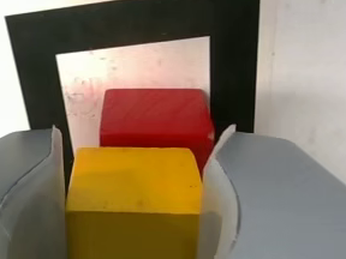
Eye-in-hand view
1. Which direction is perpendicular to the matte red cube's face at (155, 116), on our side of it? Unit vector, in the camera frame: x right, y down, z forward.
(0.06, -0.88, -0.47)
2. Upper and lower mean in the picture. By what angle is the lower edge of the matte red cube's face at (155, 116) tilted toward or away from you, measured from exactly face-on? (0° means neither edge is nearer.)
63 deg toward
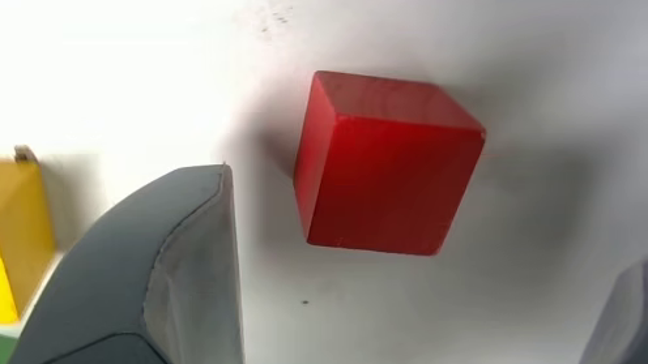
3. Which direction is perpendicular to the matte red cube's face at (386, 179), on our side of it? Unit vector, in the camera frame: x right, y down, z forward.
(0.15, 0.45, -0.88)
